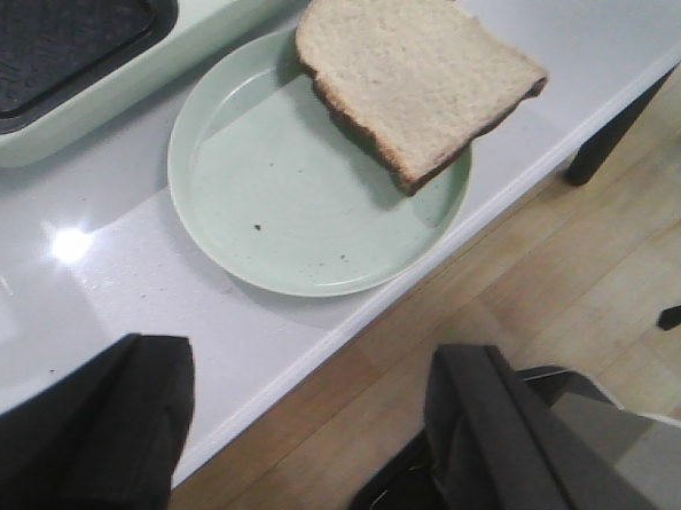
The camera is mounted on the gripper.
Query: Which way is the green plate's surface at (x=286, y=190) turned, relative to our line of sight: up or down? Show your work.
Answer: Normal (right, down, forward): (0.04, -0.35, -0.93)
Result: up
